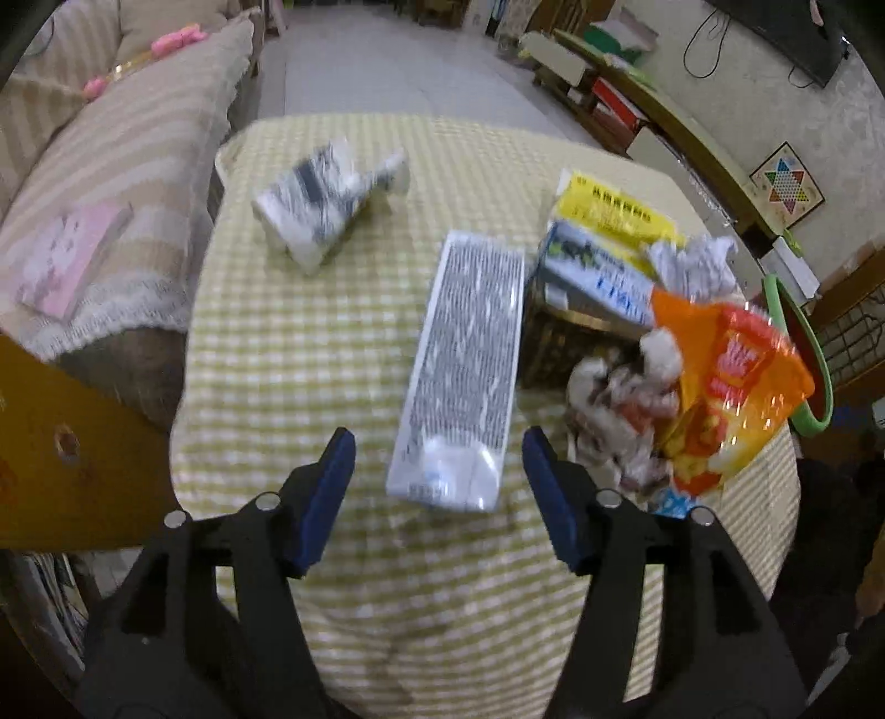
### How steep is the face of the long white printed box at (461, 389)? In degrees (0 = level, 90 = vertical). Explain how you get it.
Normal (right, down, forward): x=0.16, y=-0.37, z=-0.91
Up: x=0.22, y=-0.38, z=-0.90
Result: 4°.

